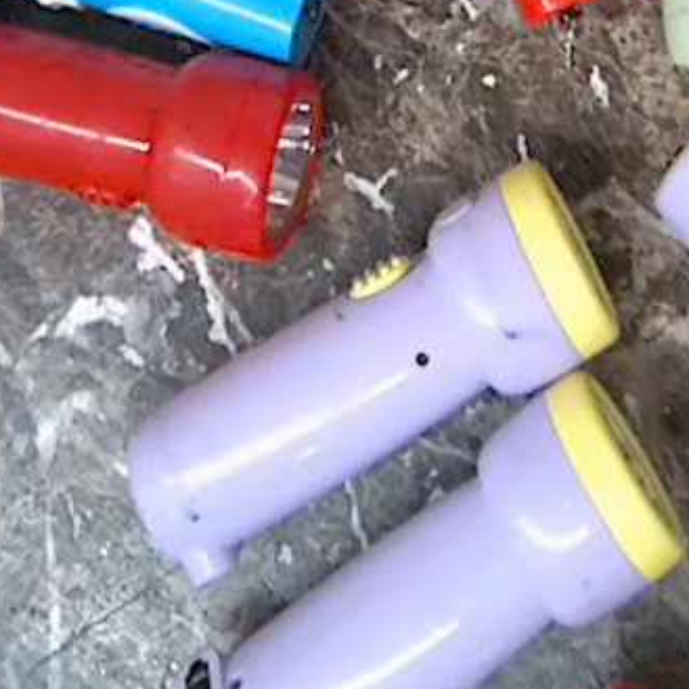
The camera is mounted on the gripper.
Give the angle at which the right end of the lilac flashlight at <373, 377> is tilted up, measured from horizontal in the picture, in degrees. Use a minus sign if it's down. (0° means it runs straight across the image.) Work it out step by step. Ends: right <588, 246>; left <140, 520>
Result: 31
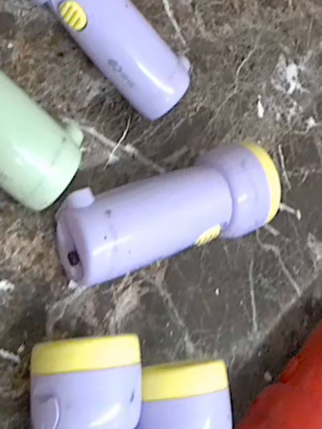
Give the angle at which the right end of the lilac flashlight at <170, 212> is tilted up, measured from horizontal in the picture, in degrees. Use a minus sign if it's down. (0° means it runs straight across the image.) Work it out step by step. Ends: right <277, 172>; left <58, 254>
Result: 21
